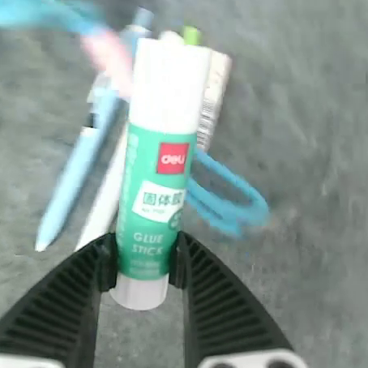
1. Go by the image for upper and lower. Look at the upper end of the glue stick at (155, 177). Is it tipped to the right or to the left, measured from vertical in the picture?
right
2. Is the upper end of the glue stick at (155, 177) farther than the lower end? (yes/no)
no
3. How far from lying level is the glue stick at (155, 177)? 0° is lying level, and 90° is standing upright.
16 degrees
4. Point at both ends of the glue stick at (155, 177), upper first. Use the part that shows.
(178, 43) and (131, 309)
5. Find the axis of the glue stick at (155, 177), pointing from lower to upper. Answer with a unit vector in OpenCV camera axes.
(0.19, -0.93, -0.30)
